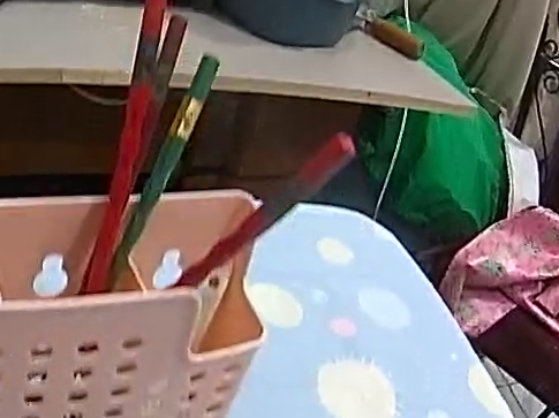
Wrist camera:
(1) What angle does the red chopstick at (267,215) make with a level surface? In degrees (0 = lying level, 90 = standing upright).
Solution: 62°
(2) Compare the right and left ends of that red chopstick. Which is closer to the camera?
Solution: right
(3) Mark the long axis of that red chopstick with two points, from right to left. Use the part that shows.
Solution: (352,140) and (177,288)
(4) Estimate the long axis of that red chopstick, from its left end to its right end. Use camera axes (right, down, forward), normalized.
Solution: x=0.69, y=-0.54, z=-0.49
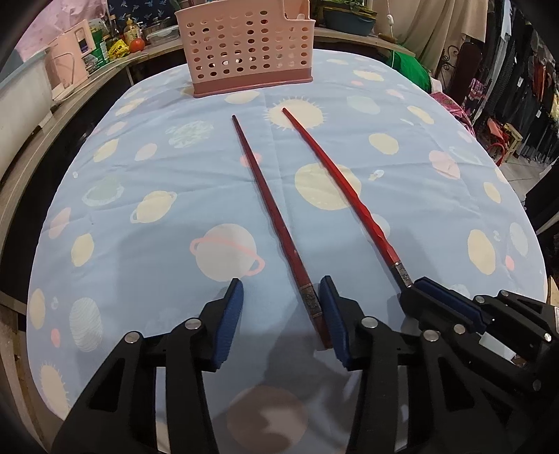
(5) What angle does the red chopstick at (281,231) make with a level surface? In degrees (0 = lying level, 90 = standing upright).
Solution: 0°
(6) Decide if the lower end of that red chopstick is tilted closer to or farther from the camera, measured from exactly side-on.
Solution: closer
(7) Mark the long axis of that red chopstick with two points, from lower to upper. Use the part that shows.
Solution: (330,347) and (233,115)
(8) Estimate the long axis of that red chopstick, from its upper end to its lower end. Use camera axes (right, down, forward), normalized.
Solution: x=0.34, y=0.81, z=-0.48
